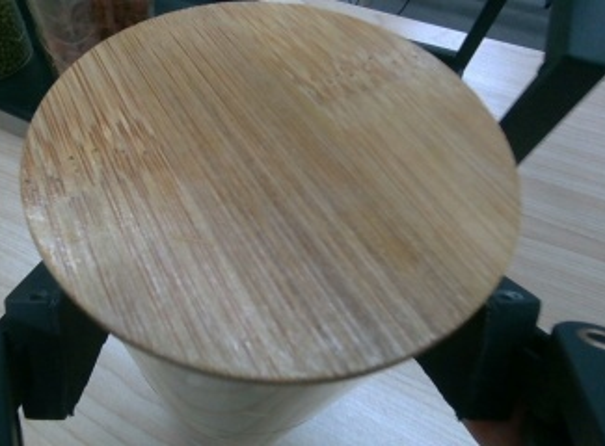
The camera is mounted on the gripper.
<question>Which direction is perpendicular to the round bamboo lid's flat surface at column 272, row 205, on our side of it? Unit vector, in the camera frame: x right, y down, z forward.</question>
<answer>x=0.17, y=-0.51, z=-0.84</answer>
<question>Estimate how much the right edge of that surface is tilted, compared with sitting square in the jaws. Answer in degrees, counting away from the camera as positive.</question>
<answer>-1</answer>
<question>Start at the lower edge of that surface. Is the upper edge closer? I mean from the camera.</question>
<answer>No.</answer>
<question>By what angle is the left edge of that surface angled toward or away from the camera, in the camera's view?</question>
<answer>7 deg toward.</answer>
